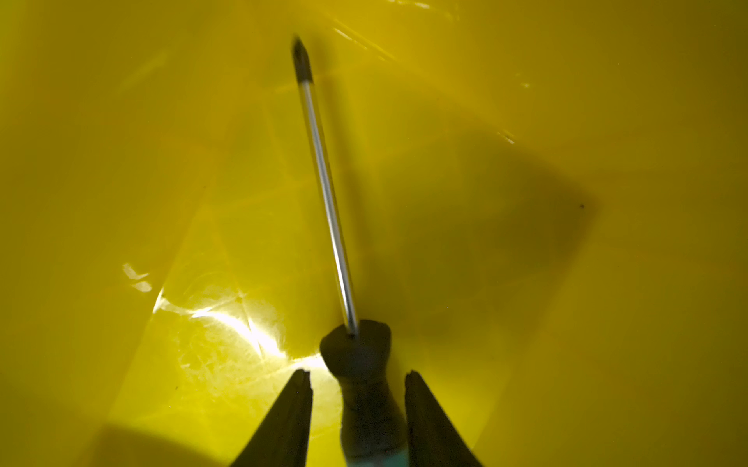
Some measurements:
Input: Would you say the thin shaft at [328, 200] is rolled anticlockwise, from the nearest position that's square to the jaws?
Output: Yes
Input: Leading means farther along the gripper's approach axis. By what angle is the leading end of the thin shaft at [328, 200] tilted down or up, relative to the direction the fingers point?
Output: Up by 73°
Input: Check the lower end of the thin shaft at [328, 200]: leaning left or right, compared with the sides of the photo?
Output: Right
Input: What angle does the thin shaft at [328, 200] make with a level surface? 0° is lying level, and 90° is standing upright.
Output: 3°
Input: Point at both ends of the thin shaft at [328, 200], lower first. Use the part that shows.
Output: [355, 337] and [297, 39]
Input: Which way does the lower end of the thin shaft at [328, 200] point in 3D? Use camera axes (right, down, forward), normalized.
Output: [0.18, 0.97, 0.16]
